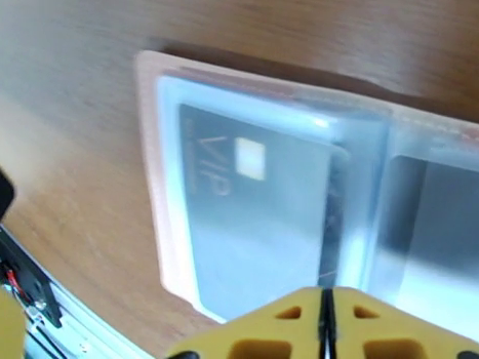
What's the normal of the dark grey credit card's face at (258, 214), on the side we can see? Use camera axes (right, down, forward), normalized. (-0.57, 0.42, -0.71)
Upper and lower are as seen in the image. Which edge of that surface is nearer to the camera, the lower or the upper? Upper
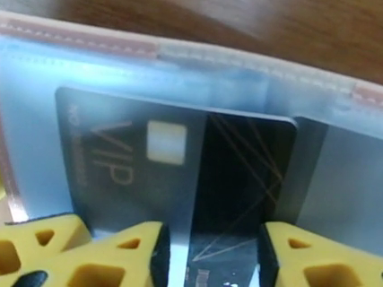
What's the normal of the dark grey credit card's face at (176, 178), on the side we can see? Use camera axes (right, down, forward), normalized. (-0.17, 0.55, -0.81)
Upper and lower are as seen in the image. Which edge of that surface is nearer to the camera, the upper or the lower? Upper
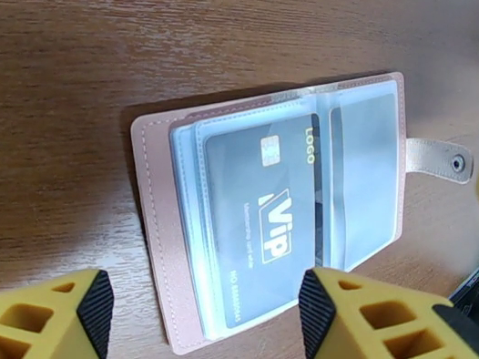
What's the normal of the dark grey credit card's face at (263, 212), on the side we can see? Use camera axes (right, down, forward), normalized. (0.51, 0.20, -0.83)
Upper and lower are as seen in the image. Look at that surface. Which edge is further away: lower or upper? Lower
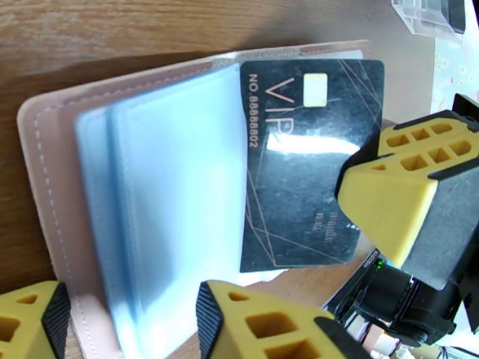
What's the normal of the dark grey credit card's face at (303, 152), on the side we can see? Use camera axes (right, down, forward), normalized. (0.01, 0.42, -0.91)
